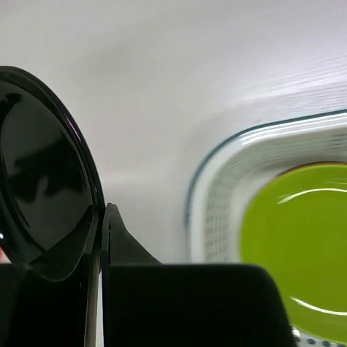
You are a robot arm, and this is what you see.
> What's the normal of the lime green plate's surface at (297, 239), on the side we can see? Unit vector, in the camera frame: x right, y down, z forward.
[-0.28, -0.05, -0.96]
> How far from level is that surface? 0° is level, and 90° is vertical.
1°.
